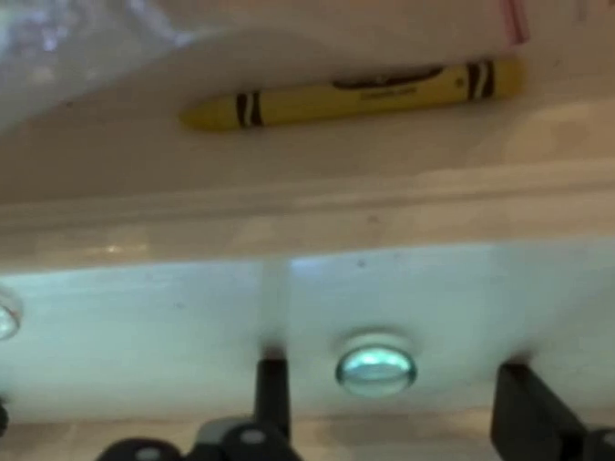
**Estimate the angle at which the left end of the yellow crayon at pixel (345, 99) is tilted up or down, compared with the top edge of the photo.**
7° down.

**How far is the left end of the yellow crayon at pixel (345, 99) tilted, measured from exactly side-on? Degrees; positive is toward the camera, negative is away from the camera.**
-3

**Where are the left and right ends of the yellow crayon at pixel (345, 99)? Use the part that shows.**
(180, 120) and (524, 76)

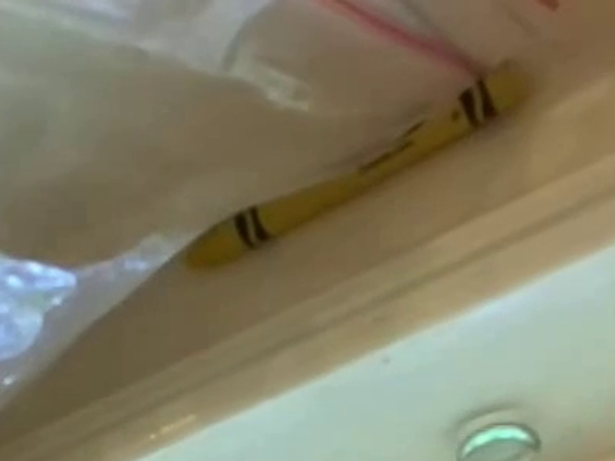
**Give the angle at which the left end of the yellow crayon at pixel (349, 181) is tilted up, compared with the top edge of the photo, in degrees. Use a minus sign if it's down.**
-27

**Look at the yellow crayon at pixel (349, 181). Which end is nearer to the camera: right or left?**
Right.

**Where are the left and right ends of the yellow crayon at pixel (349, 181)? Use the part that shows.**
(184, 267) and (528, 88)

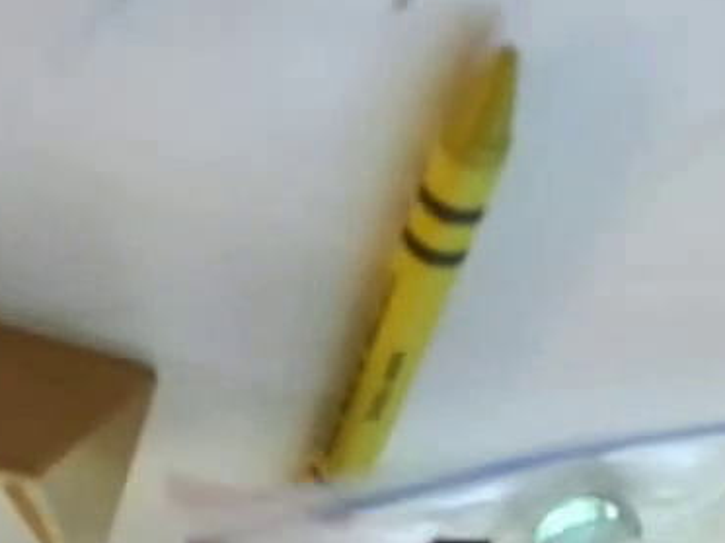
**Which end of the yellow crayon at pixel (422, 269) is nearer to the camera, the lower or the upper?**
Upper.

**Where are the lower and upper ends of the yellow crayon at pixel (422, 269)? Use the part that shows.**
(336, 487) and (510, 47)

